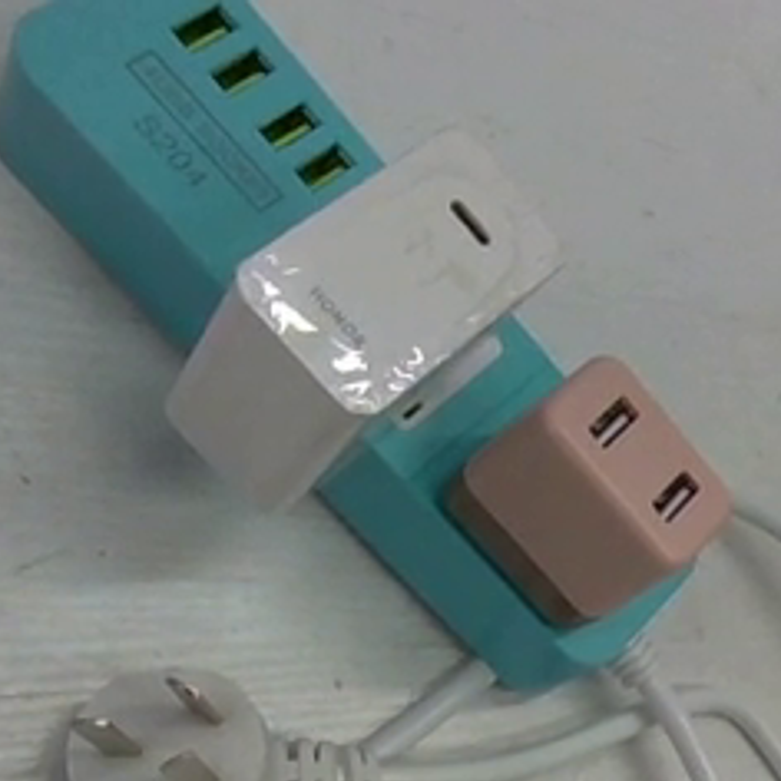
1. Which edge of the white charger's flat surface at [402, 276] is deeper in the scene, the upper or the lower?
upper
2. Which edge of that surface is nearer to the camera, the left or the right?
left
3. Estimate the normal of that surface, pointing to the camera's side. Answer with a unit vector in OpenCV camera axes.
x=0.33, y=-0.37, z=-0.87
